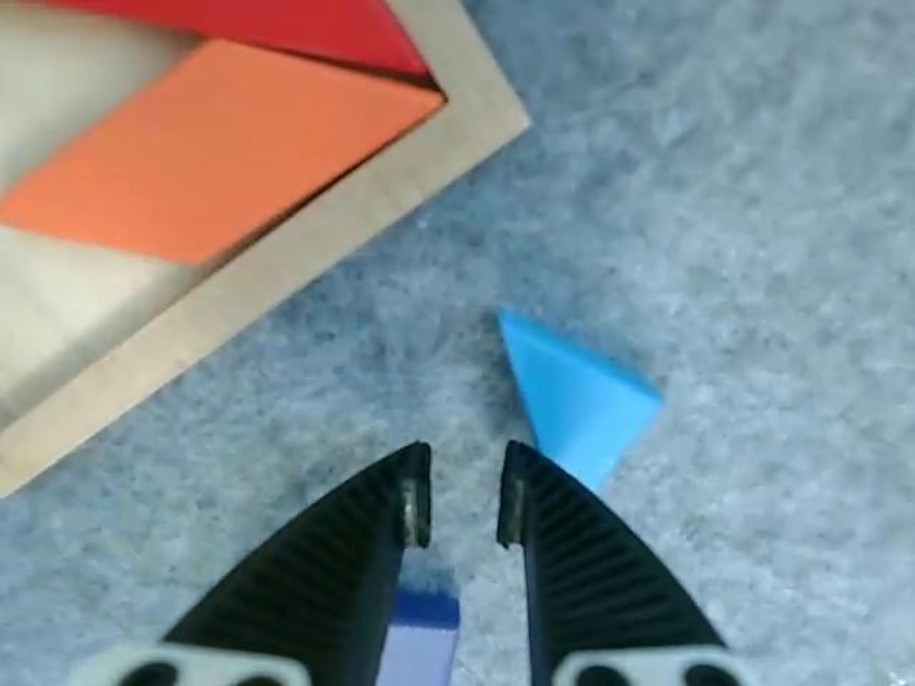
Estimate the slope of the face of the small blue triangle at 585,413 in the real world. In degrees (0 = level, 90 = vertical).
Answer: 4°
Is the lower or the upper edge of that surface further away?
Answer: lower
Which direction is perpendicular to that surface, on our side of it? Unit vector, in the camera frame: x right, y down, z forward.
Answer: x=-0.02, y=0.30, z=-0.95
